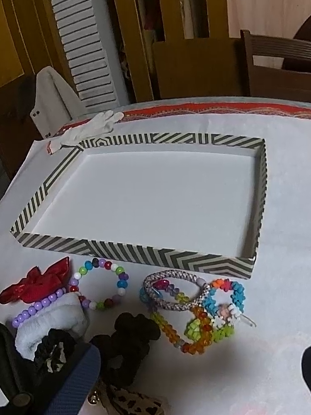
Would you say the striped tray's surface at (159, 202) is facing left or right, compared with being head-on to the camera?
left
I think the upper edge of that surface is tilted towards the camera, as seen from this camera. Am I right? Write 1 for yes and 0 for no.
0
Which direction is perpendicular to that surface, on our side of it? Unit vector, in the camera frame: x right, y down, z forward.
x=-0.21, y=-0.71, z=-0.67
